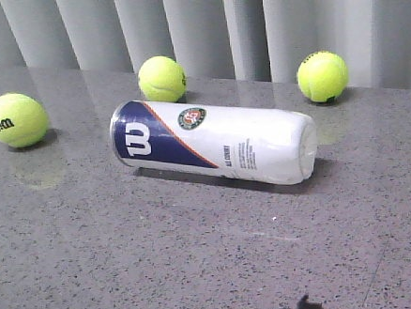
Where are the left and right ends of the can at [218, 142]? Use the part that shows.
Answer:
[110, 130] and [316, 152]
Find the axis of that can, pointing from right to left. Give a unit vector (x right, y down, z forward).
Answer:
(-0.87, -0.08, 0.49)
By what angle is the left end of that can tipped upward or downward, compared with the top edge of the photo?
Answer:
6 degrees up
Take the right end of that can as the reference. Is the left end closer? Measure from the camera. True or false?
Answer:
false
